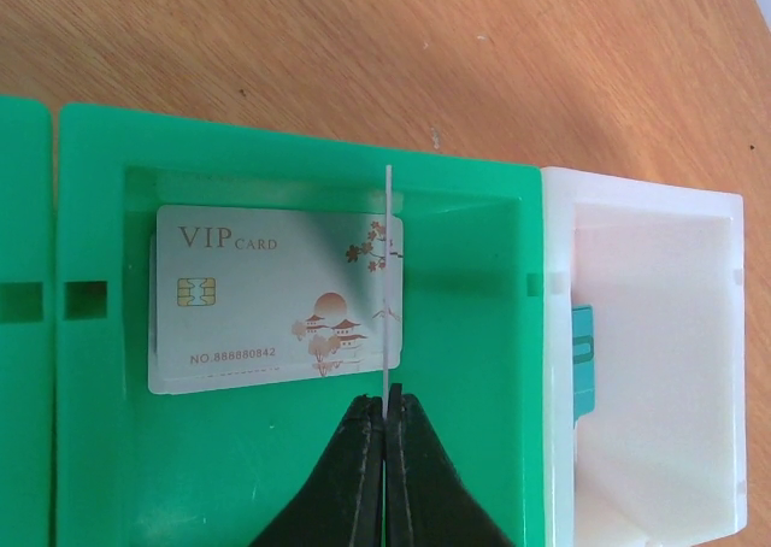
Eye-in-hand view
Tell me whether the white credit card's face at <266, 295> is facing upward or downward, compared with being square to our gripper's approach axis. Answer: upward
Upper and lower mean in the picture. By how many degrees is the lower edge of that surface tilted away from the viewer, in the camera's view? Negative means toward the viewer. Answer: 6
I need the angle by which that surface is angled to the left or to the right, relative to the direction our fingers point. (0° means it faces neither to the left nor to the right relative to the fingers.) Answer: to the right by 32 deg
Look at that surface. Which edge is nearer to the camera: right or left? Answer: the left edge
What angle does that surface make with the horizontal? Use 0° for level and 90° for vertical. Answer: 3 deg
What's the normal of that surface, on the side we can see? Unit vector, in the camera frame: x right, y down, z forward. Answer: [0.49, 0.06, -0.87]
